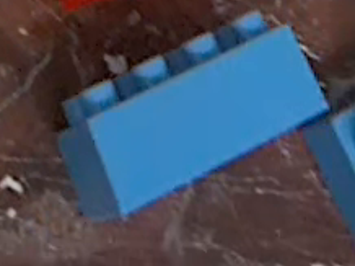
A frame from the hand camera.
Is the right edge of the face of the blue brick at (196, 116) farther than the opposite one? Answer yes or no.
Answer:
Yes
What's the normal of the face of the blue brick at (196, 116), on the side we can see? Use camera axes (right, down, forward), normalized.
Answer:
x=0.36, y=-0.11, z=-0.93
